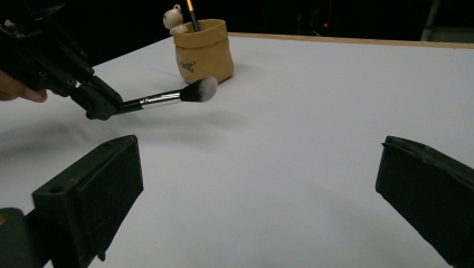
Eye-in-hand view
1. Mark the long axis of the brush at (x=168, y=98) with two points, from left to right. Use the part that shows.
(x=114, y=109) and (x=218, y=87)
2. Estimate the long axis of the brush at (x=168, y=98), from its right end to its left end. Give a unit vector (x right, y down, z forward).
x=-0.95, y=0.13, z=0.30
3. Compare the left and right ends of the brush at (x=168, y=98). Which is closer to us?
Right
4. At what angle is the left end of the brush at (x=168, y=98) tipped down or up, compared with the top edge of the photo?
Down by 12 degrees
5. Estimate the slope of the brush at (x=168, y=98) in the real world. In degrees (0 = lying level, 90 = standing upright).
8 degrees
